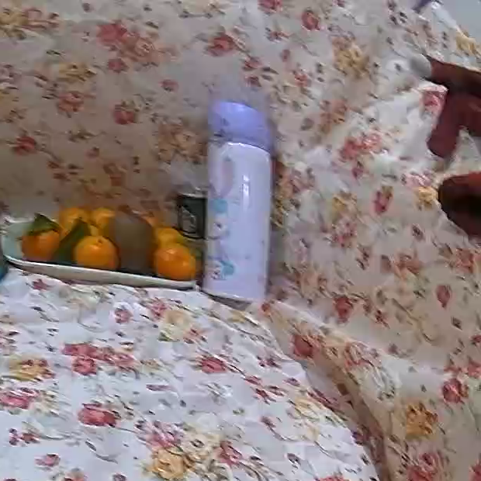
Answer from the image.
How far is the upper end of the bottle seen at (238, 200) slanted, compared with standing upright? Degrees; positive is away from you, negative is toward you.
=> 22
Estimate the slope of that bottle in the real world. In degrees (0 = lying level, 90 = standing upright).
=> 68 degrees
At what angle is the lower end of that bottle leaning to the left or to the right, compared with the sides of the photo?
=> left by 1 degree
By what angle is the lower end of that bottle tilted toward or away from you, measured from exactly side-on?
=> toward by 7 degrees
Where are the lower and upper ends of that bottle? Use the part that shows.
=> (232, 299) and (237, 102)
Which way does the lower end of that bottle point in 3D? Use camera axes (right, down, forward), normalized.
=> [-0.12, 0.99, -0.05]
